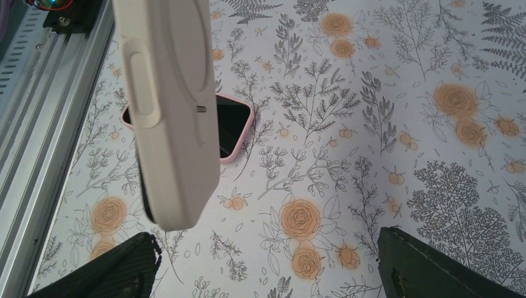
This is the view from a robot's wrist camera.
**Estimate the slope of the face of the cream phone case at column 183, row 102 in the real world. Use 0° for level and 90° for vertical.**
89 deg

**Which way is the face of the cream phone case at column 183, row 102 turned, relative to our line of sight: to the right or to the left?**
to the right

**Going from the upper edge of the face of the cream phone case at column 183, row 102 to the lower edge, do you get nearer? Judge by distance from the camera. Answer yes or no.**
yes

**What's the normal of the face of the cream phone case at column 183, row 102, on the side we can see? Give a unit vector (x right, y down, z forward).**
x=0.99, y=-0.08, z=-0.08

